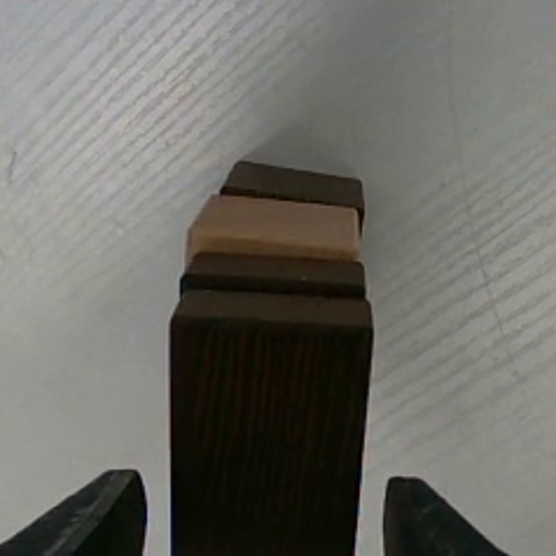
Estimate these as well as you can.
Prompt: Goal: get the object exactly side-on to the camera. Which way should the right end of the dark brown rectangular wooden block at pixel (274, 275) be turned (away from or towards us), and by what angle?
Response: Turn it away from us by 1°.

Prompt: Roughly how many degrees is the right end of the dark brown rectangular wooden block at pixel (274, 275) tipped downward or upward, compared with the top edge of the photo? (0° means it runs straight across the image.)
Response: Downward by 3°.

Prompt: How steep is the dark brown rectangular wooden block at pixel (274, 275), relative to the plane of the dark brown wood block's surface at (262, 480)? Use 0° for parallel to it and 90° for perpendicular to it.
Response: 1°.

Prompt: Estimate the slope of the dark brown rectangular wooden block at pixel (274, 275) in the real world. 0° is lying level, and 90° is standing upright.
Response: 3°.

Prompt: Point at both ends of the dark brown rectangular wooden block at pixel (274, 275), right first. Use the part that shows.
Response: (366, 280) and (181, 270)

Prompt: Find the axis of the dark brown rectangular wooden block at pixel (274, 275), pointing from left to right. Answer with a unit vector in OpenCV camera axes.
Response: (1.00, 0.05, -0.01)

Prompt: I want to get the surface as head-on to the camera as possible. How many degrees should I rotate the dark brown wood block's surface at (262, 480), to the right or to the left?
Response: Turn it to the right by 3°.

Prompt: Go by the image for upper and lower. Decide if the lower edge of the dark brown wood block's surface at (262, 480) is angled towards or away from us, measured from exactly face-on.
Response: Away from us.

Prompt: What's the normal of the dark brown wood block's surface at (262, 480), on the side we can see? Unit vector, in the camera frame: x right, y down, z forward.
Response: (-0.04, 0.26, -0.97)

